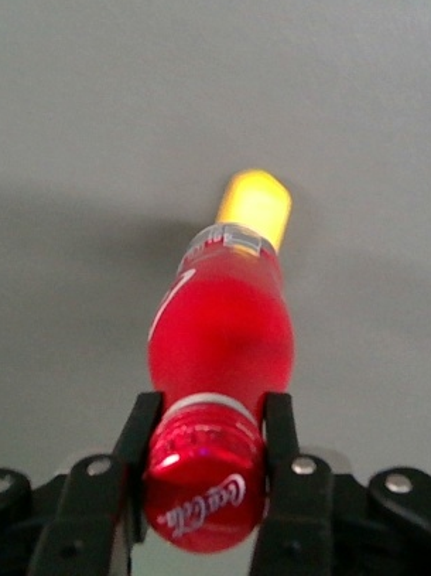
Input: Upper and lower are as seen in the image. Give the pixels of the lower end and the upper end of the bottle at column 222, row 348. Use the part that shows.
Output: column 185, row 550 and column 255, row 170
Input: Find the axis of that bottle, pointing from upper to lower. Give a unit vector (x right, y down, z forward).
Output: [-0.10, 0.39, -0.92]
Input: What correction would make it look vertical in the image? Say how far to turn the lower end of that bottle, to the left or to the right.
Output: Turn it right by 10 degrees
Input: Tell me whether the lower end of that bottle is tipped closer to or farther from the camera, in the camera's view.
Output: Closer
